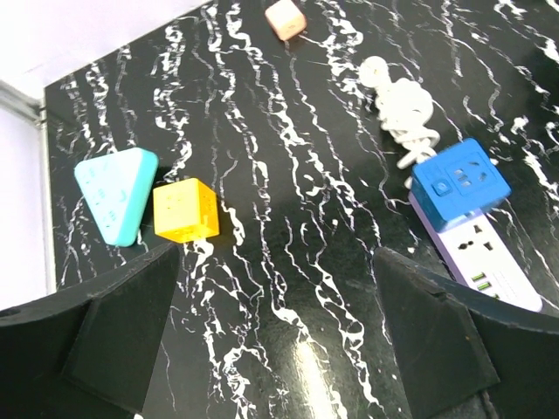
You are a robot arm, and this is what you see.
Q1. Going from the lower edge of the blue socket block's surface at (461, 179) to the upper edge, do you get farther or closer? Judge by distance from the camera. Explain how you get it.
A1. Normal (right, down, forward): (-0.31, -0.25, -0.92)
Result: Farther

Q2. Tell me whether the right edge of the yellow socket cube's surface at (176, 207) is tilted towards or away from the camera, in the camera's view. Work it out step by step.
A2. Normal (right, down, forward): (-0.25, -0.29, -0.92)
Result: Towards

